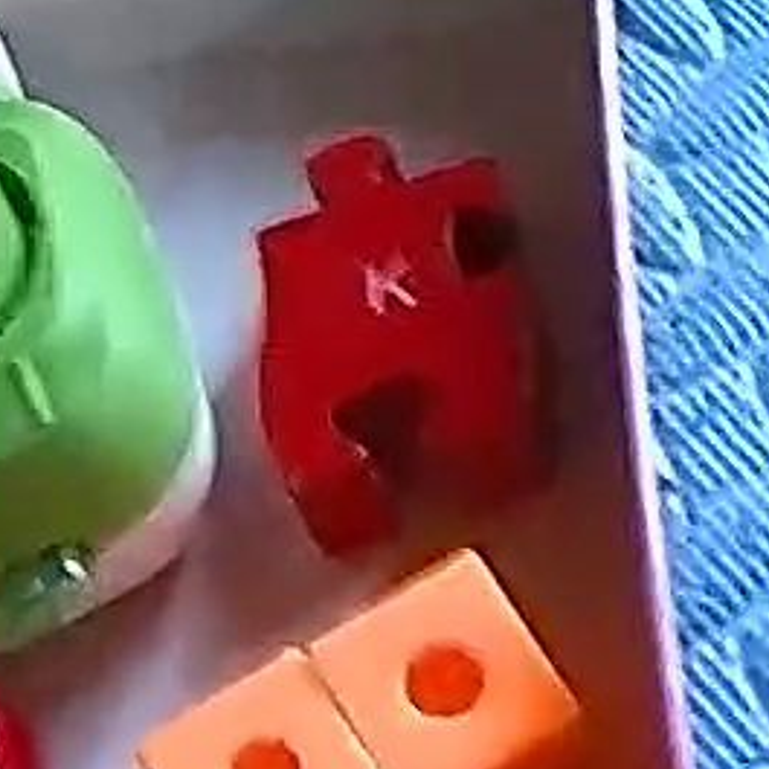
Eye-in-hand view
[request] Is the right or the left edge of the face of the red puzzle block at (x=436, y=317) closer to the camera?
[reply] the right edge
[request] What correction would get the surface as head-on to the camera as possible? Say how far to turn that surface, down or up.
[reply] turn it 35° down
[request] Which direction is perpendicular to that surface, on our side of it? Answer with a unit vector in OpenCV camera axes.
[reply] [-0.22, -0.53, -0.82]
